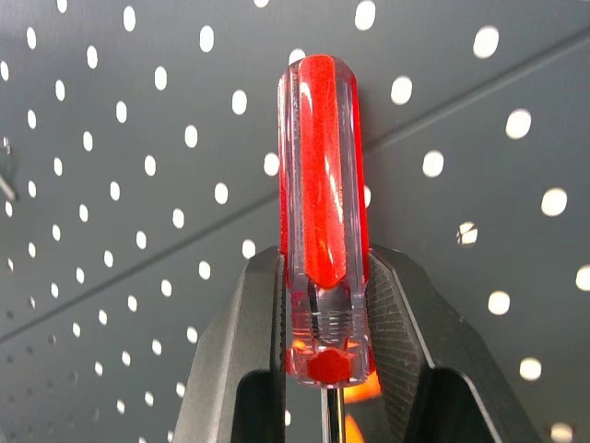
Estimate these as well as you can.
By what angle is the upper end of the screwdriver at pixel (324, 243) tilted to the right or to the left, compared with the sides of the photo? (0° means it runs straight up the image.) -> To the left by 3°.
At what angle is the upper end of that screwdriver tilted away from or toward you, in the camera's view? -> Away from me by 4°.
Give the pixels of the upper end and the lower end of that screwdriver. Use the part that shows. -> (314, 55) and (335, 442)
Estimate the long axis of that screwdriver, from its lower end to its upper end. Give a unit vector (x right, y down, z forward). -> x=-0.05, y=-0.99, z=0.11
